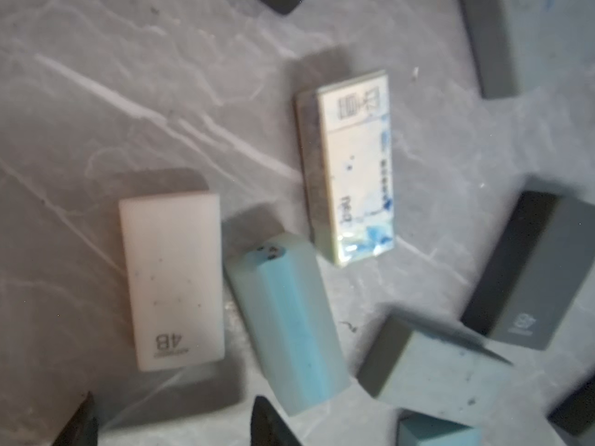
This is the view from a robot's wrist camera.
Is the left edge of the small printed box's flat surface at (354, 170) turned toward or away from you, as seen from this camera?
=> toward
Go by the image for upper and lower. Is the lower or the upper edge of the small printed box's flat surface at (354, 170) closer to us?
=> upper
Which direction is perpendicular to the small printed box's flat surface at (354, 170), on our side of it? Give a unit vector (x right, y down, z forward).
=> x=0.45, y=0.24, z=-0.86
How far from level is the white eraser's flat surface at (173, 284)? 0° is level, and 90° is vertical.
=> 1 degree
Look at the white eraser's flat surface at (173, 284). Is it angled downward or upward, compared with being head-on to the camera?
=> down
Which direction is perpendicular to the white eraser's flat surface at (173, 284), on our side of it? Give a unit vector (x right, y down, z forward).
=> x=0.48, y=0.22, z=-0.85
